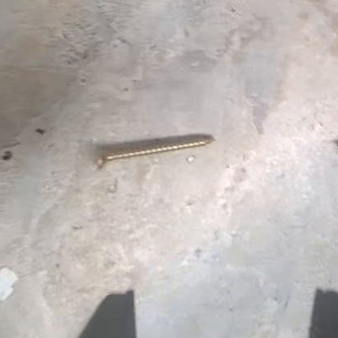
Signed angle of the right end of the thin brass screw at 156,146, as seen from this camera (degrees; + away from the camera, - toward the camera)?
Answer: 7
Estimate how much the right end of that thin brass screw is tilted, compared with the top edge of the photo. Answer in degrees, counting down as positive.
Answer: -8
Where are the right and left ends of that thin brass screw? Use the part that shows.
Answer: 213,137 and 97,154
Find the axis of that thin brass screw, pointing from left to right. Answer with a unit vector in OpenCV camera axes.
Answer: [0.98, -0.12, 0.14]
